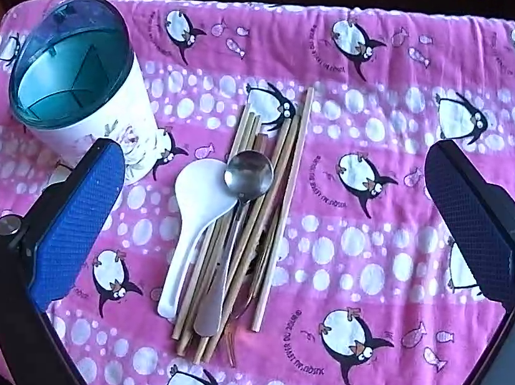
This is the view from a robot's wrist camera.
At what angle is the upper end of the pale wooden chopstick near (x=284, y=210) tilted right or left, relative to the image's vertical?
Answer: 13 degrees right
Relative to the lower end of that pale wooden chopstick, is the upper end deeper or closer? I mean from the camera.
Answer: Deeper
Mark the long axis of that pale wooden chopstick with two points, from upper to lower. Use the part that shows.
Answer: (x=311, y=87) and (x=253, y=331)
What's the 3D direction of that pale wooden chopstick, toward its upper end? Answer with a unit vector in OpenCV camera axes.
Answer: (0.24, -0.89, 0.38)
